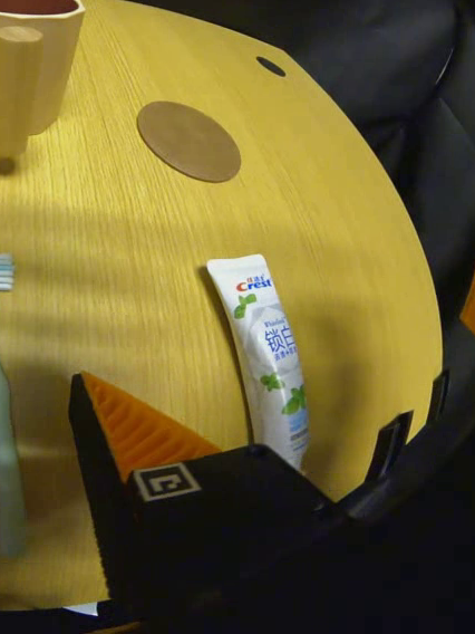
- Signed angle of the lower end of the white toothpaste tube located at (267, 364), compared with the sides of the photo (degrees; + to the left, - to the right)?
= -10
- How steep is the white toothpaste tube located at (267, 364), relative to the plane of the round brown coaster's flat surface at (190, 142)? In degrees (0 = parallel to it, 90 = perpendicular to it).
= 2 degrees
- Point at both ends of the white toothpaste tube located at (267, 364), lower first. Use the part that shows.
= (276, 477) and (236, 251)
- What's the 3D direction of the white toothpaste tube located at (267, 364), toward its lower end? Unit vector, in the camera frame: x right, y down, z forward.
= [0.26, 0.96, -0.11]
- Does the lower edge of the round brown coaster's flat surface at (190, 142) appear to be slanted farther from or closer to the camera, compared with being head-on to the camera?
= closer to the camera
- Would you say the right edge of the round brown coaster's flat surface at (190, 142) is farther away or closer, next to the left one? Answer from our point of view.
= farther away
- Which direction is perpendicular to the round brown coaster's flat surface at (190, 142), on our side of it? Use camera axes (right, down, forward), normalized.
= [0.64, -0.22, -0.74]
